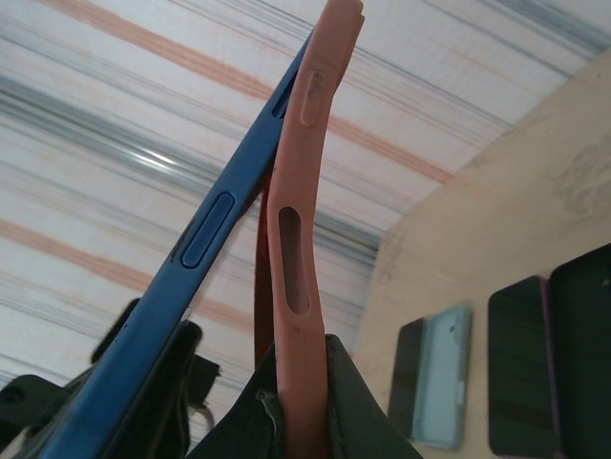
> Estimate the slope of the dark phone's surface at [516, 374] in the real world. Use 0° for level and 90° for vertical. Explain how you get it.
Normal (right, down, forward): x=-0.92, y=-0.36, z=-0.12
Up: x=-0.91, y=-0.40, z=-0.10
Result: 3 deg
